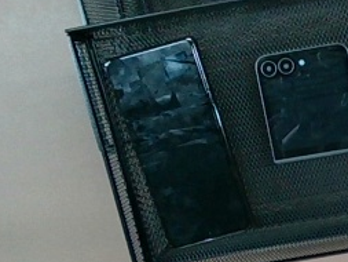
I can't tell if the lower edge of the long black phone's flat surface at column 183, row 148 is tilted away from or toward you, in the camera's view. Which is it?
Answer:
away
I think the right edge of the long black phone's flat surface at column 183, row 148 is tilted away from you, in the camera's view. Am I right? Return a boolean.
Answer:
false
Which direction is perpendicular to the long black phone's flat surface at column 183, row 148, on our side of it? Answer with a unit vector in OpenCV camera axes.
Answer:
x=-0.32, y=0.17, z=-0.93
